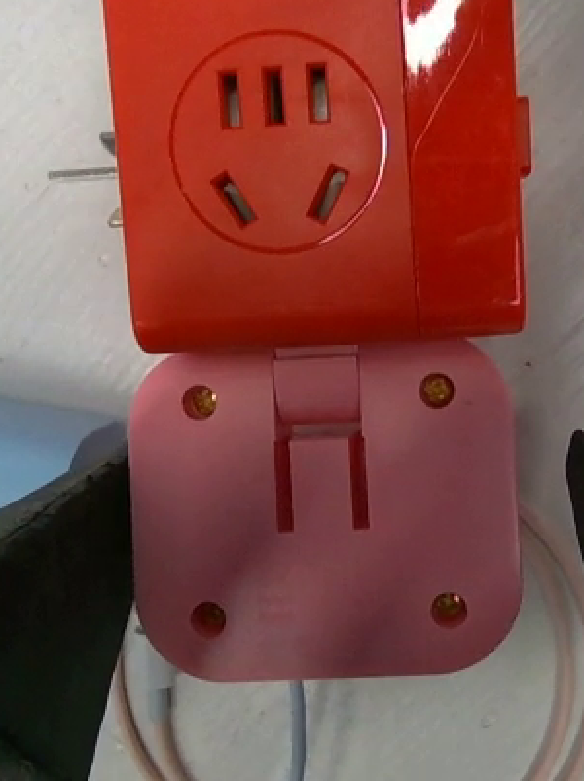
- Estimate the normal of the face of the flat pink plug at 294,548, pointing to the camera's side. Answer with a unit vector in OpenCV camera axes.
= [-0.19, 0.04, -0.98]
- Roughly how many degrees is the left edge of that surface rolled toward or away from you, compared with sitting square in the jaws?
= 3° away from me.
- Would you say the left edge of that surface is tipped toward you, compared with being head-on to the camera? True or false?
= False.
